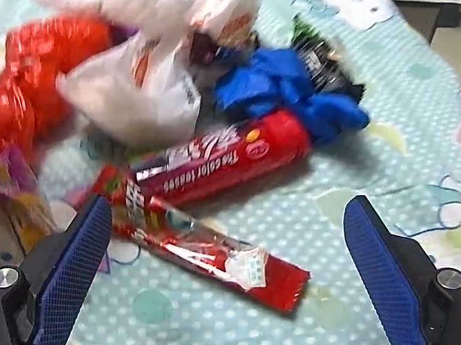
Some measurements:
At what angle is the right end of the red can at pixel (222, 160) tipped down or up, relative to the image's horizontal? Up by 20 degrees.
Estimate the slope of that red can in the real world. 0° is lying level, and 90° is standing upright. 0 degrees.
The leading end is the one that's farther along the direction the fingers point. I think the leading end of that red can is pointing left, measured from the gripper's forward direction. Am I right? No.
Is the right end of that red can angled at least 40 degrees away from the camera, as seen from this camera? No.
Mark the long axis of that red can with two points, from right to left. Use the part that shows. (305, 129) and (137, 190)
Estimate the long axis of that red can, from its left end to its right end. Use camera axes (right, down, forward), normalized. [0.89, -0.34, 0.29]
